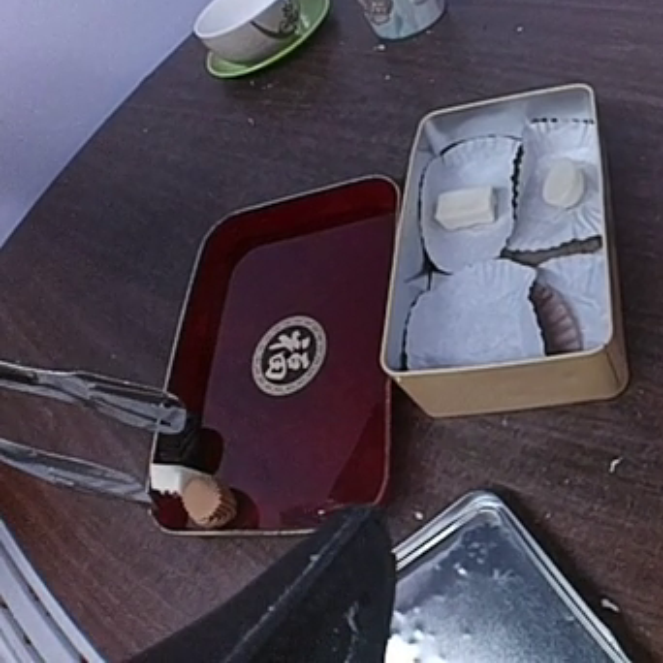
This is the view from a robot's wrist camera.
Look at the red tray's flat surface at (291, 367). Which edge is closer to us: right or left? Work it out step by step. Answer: Normal (right, down, forward): (-0.48, -0.50, -0.72)
Result: right
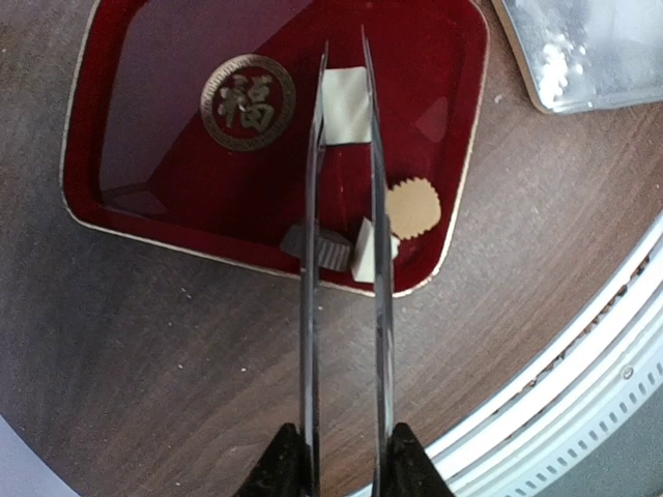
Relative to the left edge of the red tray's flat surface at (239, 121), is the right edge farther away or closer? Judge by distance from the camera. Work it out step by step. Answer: Normal (right, down, forward): (-0.10, 0.20, -0.97)
Result: closer
